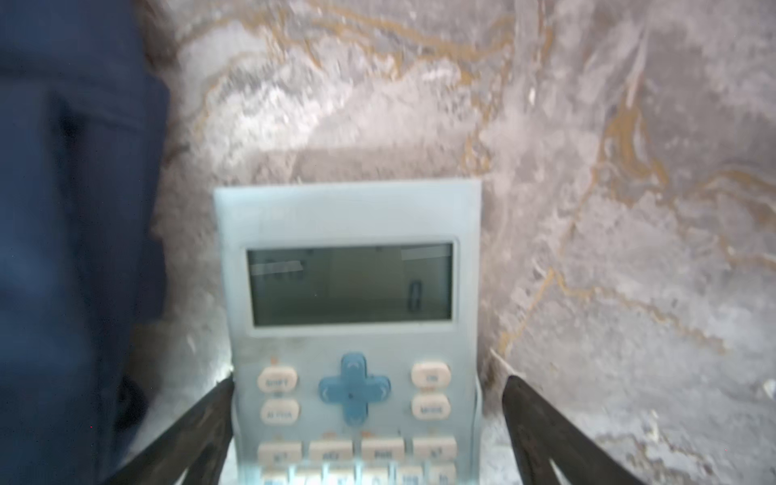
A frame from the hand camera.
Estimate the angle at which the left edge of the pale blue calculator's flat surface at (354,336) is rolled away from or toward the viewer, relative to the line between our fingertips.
0 degrees

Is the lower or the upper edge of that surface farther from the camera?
lower

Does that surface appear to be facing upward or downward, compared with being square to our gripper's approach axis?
up

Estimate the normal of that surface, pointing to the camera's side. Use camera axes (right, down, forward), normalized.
(0.08, 0.13, -0.99)

